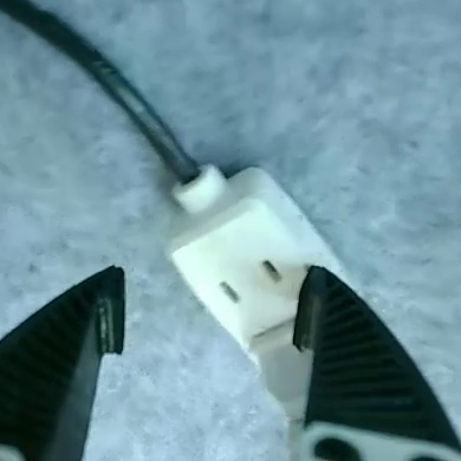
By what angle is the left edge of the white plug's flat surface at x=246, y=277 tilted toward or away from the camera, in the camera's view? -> 6 degrees away.
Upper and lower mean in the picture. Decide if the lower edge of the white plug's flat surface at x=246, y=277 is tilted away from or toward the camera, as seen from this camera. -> Away.
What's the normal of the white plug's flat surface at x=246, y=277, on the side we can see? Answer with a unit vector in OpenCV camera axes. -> x=-0.11, y=0.58, z=-0.81
